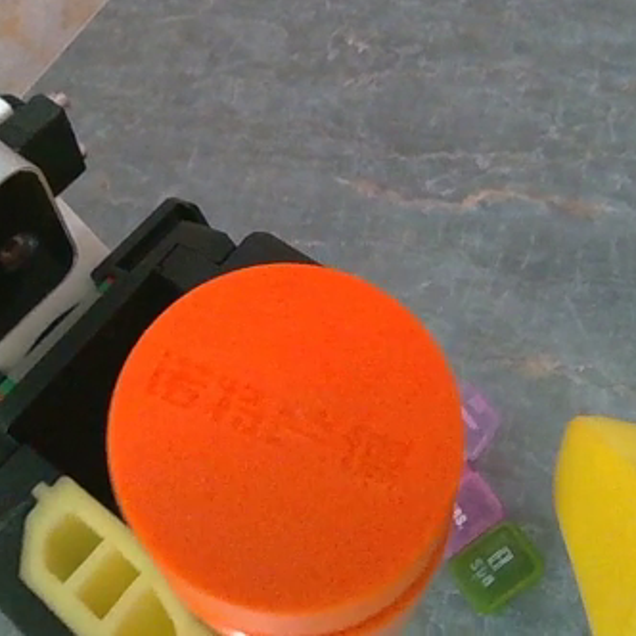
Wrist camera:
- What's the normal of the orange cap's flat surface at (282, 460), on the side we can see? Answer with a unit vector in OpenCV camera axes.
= [0.04, -0.42, -0.91]
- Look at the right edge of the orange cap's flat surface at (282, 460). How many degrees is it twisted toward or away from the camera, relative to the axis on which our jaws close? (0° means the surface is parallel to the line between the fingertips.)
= 2° toward the camera.
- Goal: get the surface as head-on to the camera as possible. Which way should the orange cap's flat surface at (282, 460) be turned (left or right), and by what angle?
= 0°.
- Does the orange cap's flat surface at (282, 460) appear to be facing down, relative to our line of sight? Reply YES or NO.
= NO
